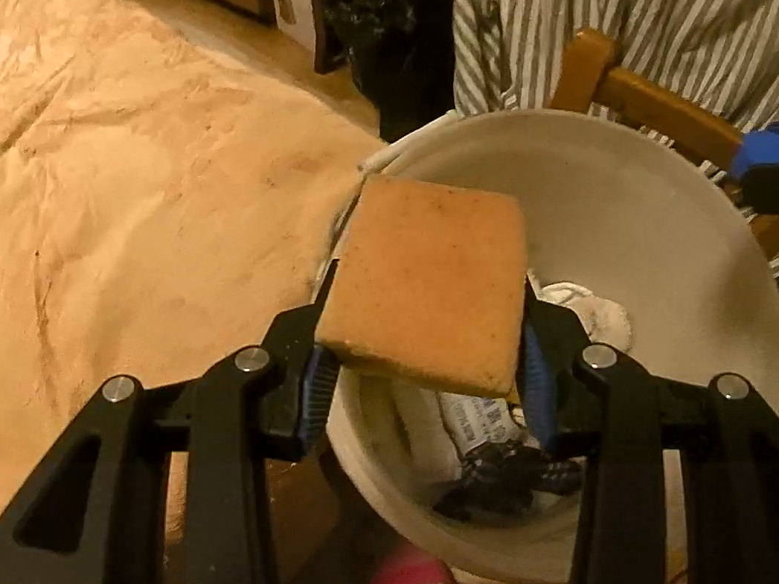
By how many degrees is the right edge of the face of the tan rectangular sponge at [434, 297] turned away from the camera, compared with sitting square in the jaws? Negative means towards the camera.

4

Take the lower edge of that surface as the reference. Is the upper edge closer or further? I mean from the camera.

further

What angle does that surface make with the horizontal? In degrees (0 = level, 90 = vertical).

6 degrees

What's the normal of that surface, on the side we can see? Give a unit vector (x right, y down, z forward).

[0.01, -0.45, -0.89]

